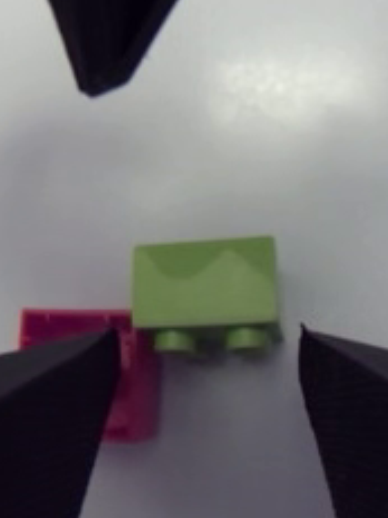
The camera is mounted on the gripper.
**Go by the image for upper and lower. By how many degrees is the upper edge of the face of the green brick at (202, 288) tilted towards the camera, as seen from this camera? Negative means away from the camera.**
-12

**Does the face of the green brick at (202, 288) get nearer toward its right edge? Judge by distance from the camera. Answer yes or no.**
Yes.

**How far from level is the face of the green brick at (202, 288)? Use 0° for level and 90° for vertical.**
1 deg.

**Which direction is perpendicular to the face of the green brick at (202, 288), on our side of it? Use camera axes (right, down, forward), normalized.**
x=-0.22, y=-0.25, z=-0.94

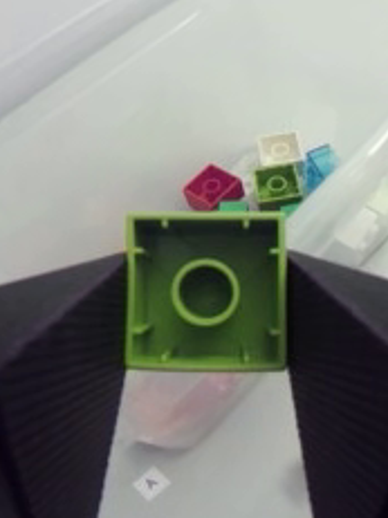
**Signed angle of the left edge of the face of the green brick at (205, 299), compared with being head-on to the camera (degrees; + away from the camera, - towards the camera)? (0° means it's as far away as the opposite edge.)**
5

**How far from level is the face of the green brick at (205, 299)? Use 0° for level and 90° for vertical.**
24 deg.

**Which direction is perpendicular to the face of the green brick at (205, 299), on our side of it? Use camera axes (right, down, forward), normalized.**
x=-0.11, y=-0.13, z=-0.99

